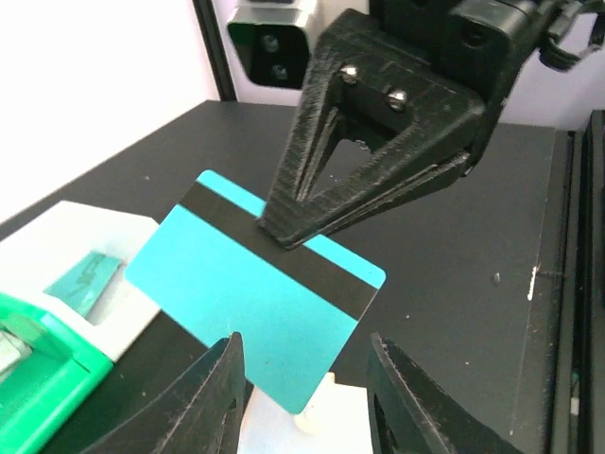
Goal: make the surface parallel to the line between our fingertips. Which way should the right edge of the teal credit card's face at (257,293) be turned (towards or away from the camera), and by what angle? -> turn it 11° away from the camera
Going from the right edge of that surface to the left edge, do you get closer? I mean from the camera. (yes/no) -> no
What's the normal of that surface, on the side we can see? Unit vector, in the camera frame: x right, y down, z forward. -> x=-0.20, y=-0.35, z=-0.92
